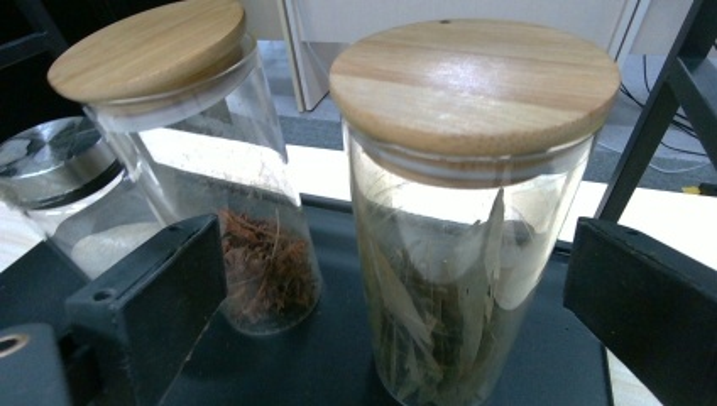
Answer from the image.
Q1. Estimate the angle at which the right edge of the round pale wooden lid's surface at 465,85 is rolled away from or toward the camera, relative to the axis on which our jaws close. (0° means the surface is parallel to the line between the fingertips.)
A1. 6 deg toward

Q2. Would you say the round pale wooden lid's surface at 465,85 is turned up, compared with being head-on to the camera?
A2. Yes

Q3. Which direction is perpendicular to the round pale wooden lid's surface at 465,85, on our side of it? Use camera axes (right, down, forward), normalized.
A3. x=-0.09, y=-0.71, z=-0.69

